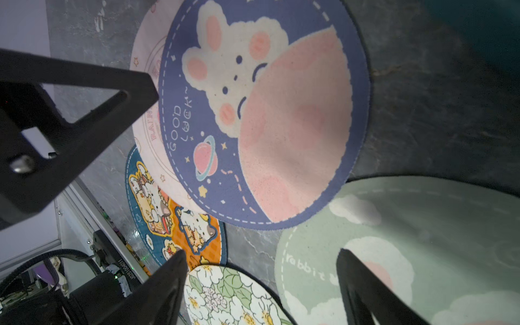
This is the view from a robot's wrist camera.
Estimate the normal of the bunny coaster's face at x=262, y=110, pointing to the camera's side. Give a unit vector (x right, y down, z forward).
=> x=-0.46, y=0.25, z=-0.85
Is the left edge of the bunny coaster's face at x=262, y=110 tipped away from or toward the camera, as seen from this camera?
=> away
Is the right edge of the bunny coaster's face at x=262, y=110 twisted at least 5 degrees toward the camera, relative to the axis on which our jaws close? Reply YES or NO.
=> YES
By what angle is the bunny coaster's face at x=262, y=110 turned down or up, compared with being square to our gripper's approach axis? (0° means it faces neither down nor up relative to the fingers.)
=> up by 11 degrees
